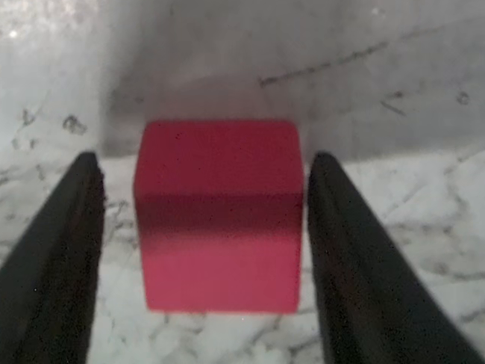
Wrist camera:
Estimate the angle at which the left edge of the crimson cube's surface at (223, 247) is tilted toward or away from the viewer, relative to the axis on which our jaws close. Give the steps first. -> Normal (right, down, forward): [0.03, 0.71, -0.71]
Line between the fingertips: [1.00, -0.02, 0.07]
Result: 2 degrees away
